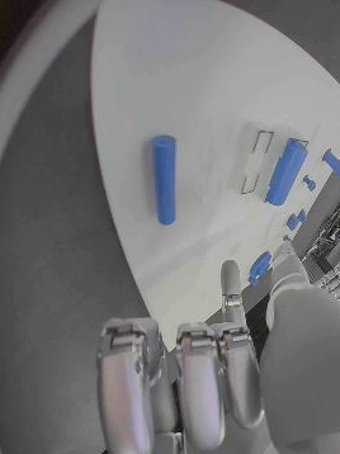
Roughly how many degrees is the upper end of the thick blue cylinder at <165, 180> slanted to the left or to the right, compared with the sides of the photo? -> 0°
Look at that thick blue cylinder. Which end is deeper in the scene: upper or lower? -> lower
